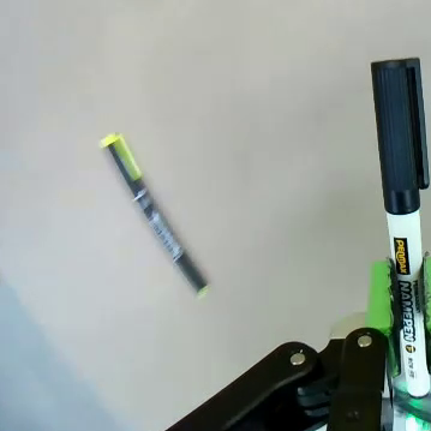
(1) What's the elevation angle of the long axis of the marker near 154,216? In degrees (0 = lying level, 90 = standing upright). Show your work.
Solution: Ends: upper 109,134; lower 205,294
Axis, lower to upper (right, down, forward): (-0.51, -0.84, -0.17)
Up: (-0.37, 0.39, -0.84)
Result: 1°
